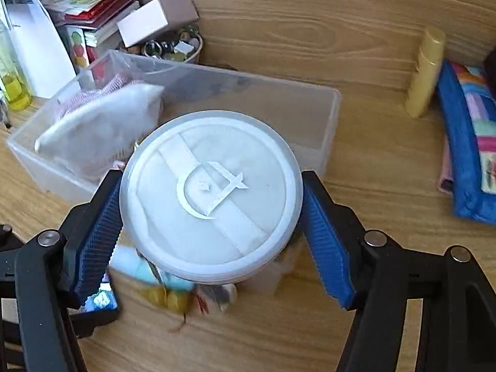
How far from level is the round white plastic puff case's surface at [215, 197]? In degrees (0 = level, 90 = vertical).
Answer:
14 degrees
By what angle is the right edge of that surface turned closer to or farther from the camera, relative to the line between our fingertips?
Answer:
closer to the camera by 4 degrees
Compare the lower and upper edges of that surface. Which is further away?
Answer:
the upper edge
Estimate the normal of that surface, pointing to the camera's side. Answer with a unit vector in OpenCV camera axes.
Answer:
x=0.04, y=-0.37, z=-0.93
